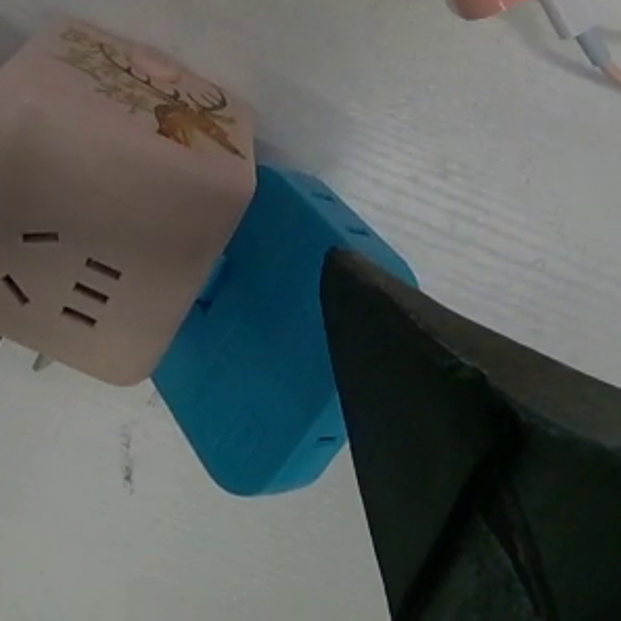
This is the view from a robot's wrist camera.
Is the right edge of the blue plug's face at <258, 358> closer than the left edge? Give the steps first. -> Normal (right, down, forward): (-0.57, 0.02, -0.82)
Result: Yes
